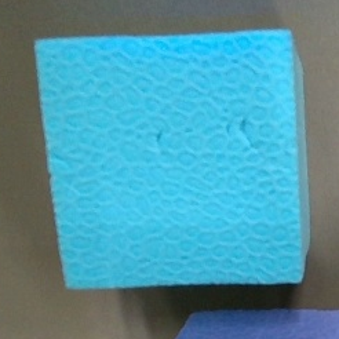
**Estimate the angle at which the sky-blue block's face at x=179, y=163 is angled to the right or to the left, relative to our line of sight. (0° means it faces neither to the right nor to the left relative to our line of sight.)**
To the left by 17°

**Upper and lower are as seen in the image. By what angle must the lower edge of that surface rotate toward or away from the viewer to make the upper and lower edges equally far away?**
0°

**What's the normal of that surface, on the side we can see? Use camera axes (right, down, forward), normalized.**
x=-0.31, y=0.01, z=-0.95

